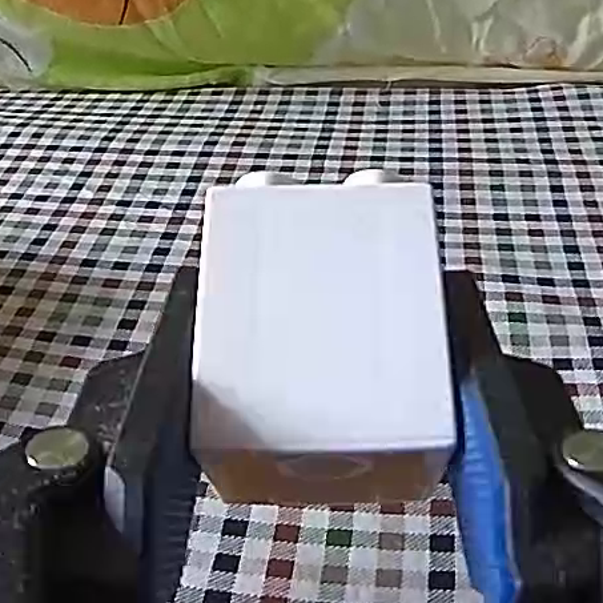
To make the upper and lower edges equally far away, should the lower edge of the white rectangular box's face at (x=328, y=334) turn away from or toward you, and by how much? turn it 23 deg away from me
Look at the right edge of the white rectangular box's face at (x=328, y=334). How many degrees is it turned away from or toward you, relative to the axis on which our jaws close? 0 deg
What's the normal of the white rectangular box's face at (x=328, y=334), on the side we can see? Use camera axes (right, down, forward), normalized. x=-0.01, y=-0.42, z=-0.91
